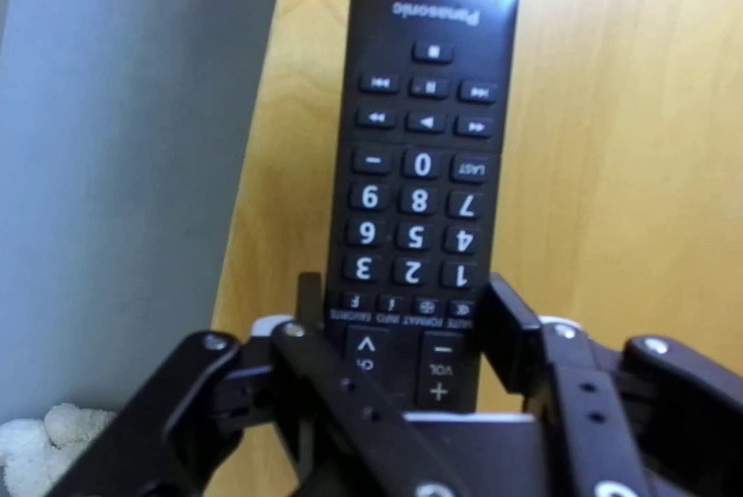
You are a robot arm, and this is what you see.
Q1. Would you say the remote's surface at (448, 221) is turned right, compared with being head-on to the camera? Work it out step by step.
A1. Normal (right, down, forward): [0.18, 0.00, -0.98]
Result: Yes

